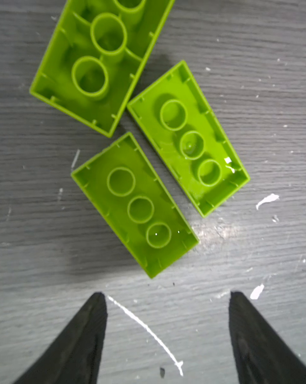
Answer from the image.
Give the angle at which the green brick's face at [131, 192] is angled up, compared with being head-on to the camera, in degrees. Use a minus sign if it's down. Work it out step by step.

Normal (right, down, forward): x=0.20, y=0.24, z=-0.95
Result: -14

